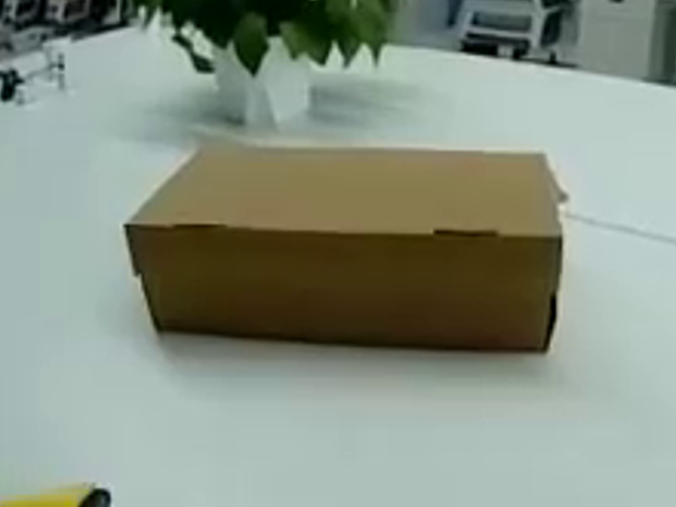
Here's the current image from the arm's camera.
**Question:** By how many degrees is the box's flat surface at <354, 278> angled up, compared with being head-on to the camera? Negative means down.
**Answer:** -33

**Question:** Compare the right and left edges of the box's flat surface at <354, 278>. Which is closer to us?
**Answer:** the right edge

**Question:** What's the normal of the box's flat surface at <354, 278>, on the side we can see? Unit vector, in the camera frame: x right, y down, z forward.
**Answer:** x=-0.20, y=0.50, z=-0.84

